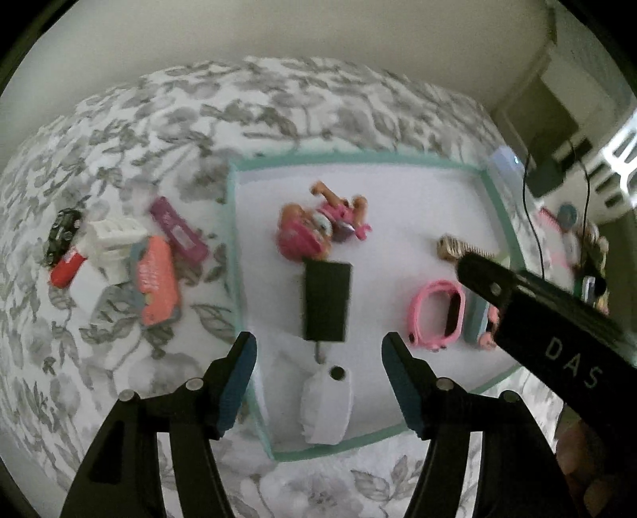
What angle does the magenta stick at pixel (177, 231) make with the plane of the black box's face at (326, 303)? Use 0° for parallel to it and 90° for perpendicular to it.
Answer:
1°.
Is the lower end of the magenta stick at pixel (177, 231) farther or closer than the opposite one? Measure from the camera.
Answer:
Closer.
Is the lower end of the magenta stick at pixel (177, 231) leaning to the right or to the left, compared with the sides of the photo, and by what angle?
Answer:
Right by 38°.
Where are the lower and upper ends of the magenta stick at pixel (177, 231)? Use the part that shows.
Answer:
(202, 261) and (154, 201)
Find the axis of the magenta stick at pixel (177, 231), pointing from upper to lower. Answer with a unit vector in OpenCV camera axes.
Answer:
(0.73, 0.68, -0.12)
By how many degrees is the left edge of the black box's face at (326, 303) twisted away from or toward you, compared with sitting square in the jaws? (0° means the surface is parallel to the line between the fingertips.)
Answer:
Toward by 5°.
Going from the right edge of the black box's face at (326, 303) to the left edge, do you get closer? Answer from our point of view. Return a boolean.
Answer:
True
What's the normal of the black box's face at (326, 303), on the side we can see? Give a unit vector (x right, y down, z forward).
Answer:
(0.11, -0.26, -0.96)
